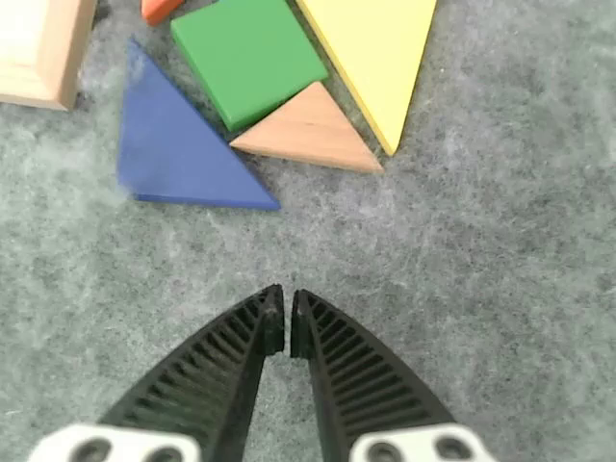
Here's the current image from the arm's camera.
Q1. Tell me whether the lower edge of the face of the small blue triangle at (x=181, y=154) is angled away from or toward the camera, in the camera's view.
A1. toward

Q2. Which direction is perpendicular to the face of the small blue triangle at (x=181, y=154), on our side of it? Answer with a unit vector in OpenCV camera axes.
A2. (0.04, -0.08, -1.00)

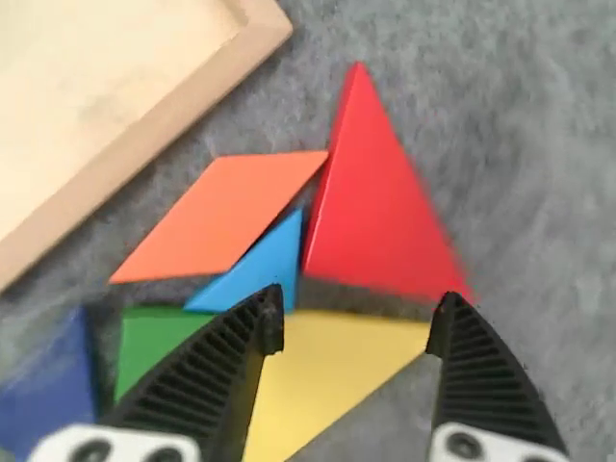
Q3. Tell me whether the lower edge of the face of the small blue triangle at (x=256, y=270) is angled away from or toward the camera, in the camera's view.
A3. away

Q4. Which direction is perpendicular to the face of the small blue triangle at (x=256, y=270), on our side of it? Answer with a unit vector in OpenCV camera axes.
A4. (0.23, 0.20, -0.95)

